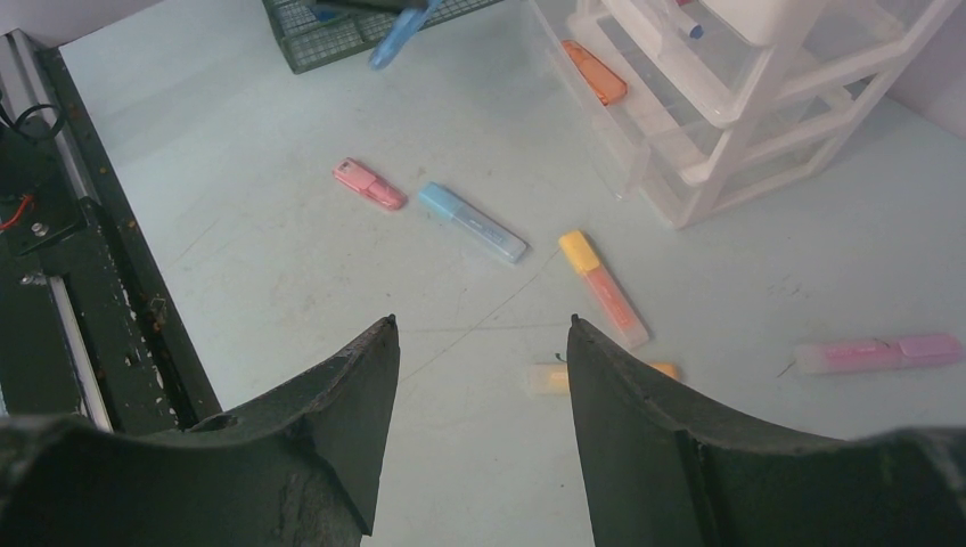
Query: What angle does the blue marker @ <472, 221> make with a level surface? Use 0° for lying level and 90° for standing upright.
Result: 5 degrees
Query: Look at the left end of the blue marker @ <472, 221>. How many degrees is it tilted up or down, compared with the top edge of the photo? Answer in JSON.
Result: {"direction": "up", "degrees": 33}
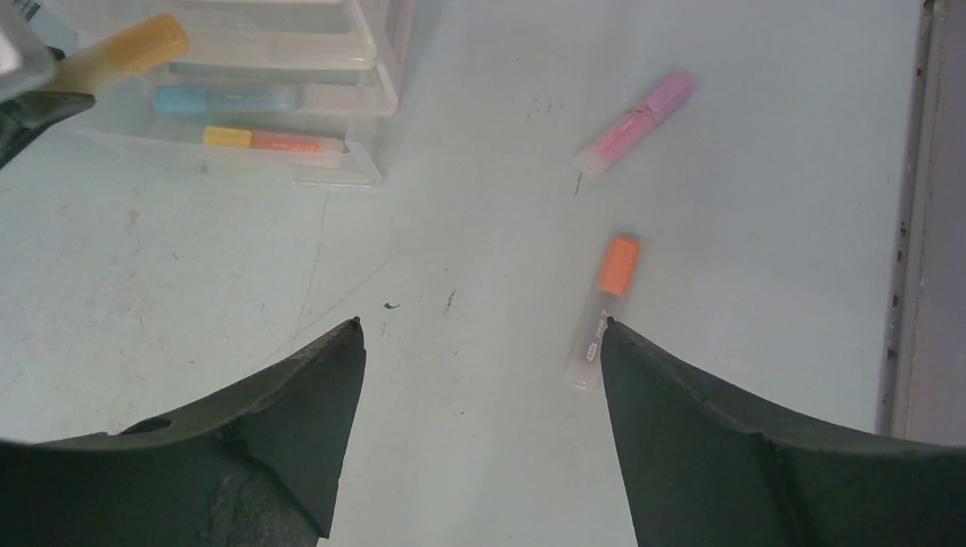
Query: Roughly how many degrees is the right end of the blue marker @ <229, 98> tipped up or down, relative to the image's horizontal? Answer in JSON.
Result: {"direction": "none", "degrees": 0}
